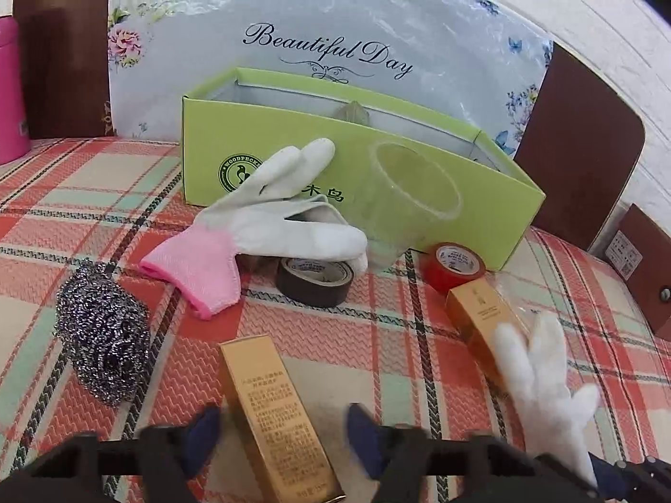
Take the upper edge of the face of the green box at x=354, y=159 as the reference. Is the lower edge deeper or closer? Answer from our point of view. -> deeper
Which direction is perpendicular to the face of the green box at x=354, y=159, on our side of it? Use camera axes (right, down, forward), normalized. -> [-0.02, 0.64, -0.77]
